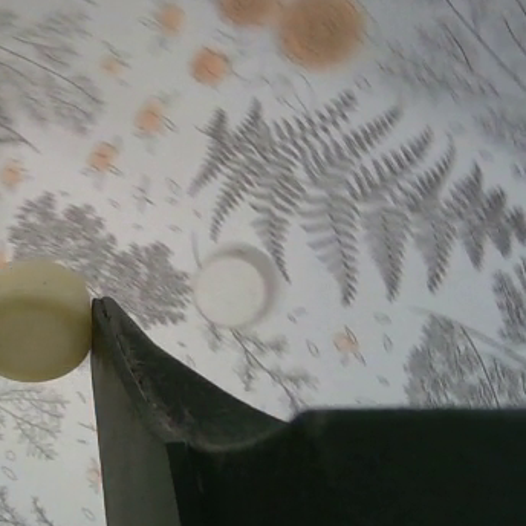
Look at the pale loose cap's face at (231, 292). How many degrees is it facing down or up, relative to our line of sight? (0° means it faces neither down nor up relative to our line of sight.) Down by 4 degrees.
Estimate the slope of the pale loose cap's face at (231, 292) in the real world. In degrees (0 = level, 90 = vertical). 0 degrees.
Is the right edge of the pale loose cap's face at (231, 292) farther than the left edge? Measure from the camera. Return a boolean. False
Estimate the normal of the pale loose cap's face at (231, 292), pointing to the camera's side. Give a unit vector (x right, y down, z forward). (-0.11, 0.02, -0.99)
